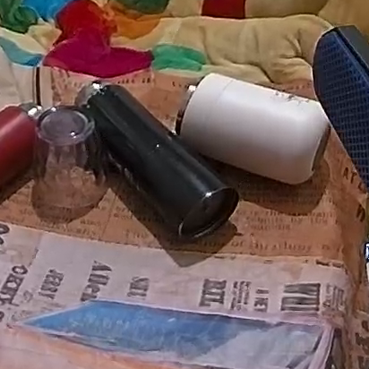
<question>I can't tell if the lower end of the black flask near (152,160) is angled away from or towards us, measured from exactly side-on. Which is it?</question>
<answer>Towards</answer>
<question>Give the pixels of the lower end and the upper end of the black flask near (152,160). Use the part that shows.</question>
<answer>(217,230) and (89,88)</answer>
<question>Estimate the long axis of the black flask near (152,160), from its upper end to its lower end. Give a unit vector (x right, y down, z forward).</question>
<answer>x=0.57, y=0.64, z=-0.50</answer>
